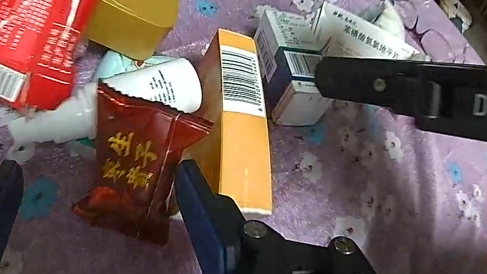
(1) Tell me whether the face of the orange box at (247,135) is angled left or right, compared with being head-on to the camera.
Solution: right
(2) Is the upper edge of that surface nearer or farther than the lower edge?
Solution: farther
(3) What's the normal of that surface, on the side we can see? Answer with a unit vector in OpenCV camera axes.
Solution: [0.39, -0.45, -0.80]
